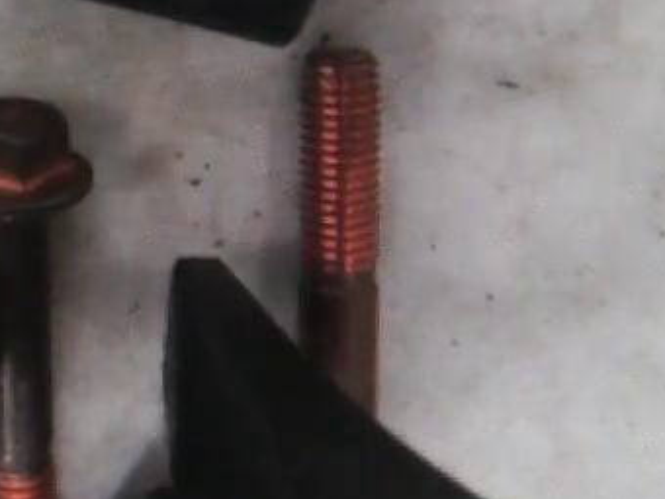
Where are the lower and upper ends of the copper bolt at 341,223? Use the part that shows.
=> 339,408 and 343,49
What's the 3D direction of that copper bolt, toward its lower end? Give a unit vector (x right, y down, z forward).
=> (-0.04, 0.94, 0.35)
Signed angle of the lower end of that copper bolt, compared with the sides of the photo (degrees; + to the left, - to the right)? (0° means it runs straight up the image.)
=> 1
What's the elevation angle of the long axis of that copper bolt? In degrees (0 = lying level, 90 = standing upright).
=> 2 degrees
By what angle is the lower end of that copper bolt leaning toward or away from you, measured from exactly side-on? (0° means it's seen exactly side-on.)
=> 20 degrees away from me
